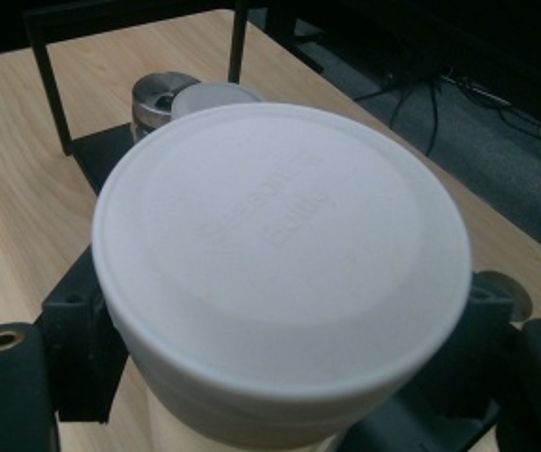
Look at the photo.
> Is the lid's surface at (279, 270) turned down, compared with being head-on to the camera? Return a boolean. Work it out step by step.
Normal (right, down, forward): [0.11, -0.59, -0.80]
Result: False
